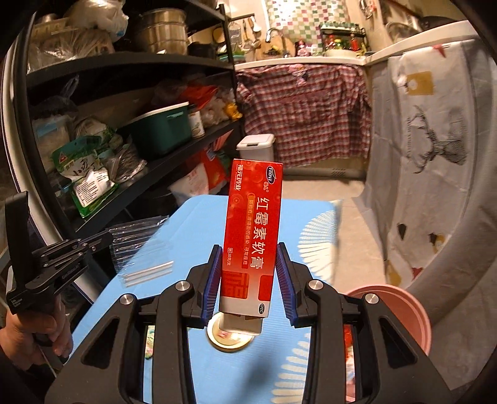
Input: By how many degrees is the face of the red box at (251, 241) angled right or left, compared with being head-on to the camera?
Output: 0 deg
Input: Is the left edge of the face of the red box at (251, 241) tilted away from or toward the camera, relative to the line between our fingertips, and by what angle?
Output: away by 1 deg
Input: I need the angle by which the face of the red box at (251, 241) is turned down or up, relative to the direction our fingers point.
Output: up by 22 deg
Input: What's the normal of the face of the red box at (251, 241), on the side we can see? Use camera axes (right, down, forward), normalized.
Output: [-0.02, -0.14, -0.99]
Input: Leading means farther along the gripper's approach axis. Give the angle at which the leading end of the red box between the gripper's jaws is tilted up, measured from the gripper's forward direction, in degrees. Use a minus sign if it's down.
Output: 68
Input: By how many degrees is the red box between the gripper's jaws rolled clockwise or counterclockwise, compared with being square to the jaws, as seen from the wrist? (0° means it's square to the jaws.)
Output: clockwise by 6 deg
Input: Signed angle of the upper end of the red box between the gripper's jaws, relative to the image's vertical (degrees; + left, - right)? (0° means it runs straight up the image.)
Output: -5
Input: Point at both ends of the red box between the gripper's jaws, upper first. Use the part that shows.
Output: (258, 160) and (243, 316)
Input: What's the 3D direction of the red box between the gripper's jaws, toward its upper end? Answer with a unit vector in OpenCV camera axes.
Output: [0.09, -0.99, 0.13]
